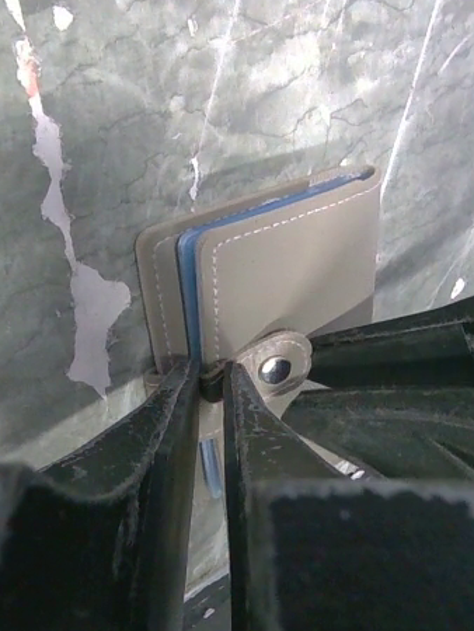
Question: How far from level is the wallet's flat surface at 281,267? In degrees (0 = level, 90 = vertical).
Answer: 2°

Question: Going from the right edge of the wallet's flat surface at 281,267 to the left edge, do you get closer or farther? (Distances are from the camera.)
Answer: Closer

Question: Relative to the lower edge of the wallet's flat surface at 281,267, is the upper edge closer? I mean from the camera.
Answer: Yes

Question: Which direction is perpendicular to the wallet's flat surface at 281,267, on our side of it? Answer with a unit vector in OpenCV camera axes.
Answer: (0.63, 0.37, -0.68)

